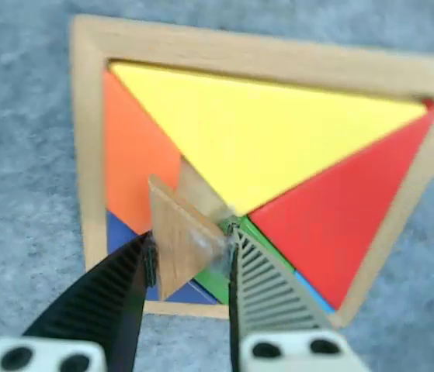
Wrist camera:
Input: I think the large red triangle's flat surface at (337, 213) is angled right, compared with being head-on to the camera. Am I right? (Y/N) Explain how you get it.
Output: Normal (right, down, forward): [0.08, 0.53, -0.85]
Result: Y
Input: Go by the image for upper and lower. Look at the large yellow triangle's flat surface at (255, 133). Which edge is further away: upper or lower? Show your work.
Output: Normal (right, down, forward): [0.05, 0.52, -0.85]
Result: Lower.
